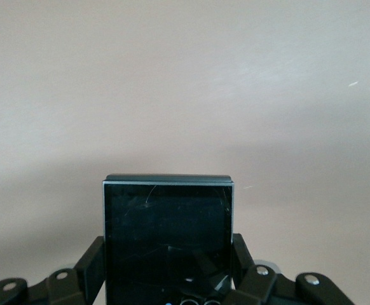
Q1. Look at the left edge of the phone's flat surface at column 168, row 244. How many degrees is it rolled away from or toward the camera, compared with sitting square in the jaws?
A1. away by 1 deg

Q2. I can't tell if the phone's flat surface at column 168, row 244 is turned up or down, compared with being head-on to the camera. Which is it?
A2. down

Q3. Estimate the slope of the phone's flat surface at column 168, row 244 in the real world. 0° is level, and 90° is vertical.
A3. 4 deg

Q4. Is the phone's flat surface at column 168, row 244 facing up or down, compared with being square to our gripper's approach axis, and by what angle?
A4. down by 1 deg

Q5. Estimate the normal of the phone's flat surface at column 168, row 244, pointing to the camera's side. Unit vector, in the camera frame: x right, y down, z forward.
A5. [-0.01, 0.12, -0.99]

